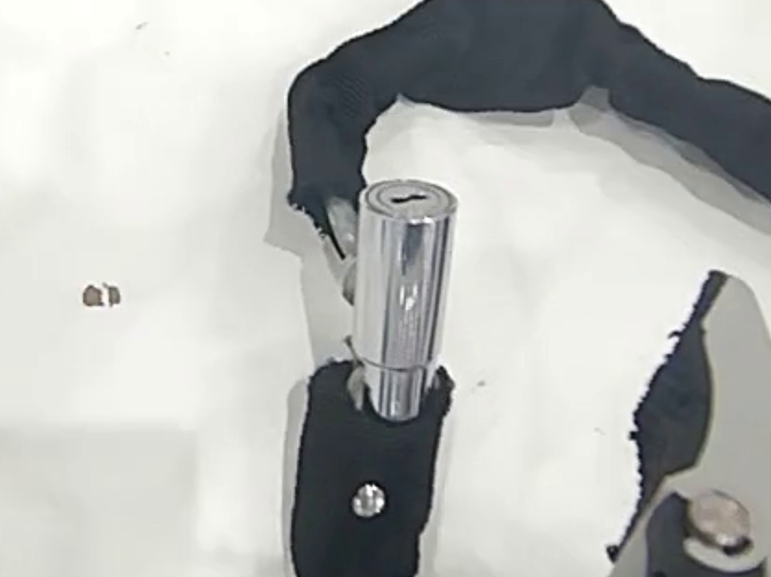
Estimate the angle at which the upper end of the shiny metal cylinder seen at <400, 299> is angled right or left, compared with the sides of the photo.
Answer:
3° right
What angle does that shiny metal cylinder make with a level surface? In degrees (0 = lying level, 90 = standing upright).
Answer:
37°
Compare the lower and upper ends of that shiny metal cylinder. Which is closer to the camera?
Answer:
the upper end
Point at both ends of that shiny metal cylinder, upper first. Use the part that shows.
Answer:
<406, 182> and <393, 418>
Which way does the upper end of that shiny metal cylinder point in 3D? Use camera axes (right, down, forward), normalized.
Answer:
x=0.05, y=-0.92, z=-0.40
